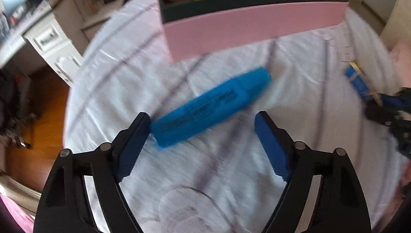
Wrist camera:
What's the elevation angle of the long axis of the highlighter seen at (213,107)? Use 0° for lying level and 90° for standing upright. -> 1°.
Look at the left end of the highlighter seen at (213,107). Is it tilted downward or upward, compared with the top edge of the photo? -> Down.
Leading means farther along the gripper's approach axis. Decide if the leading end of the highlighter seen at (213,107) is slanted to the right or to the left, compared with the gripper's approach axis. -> Right.
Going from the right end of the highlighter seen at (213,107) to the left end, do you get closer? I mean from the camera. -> Yes.
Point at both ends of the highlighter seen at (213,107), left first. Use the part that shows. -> (154,138) and (269,72)
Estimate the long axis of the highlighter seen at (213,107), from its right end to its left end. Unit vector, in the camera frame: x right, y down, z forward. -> [-0.86, 0.49, -0.14]
